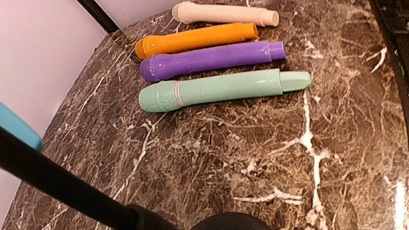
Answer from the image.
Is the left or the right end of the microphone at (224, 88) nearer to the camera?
right

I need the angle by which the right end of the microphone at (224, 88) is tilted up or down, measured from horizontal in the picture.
up by 8 deg

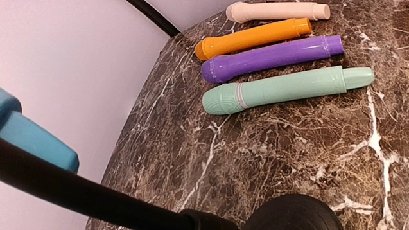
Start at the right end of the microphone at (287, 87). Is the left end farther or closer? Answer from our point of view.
farther

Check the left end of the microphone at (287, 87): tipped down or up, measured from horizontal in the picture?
down

